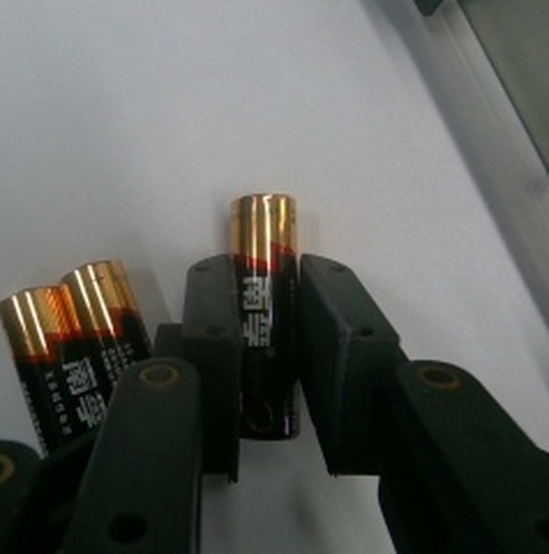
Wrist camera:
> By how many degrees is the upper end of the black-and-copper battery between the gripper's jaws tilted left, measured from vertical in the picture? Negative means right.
2
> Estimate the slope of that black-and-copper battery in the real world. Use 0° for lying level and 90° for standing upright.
4°.
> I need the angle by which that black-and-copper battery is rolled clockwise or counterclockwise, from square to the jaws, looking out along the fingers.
Counterclockwise by 2°.
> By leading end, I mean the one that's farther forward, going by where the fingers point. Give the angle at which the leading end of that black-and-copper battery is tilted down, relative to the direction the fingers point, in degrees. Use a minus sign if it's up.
-68
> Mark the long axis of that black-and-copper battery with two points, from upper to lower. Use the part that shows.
<261, 194> and <270, 439>
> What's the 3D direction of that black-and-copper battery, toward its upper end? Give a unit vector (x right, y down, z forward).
(-0.04, -1.00, 0.06)
